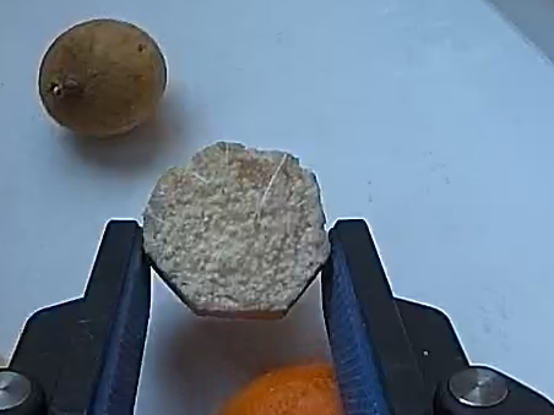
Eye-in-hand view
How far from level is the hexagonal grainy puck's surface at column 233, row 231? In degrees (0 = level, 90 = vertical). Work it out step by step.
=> Normal (right, down, forward): (-0.04, -0.21, -0.98)
Up: (0.03, -0.41, -0.91)
Result: 13 deg
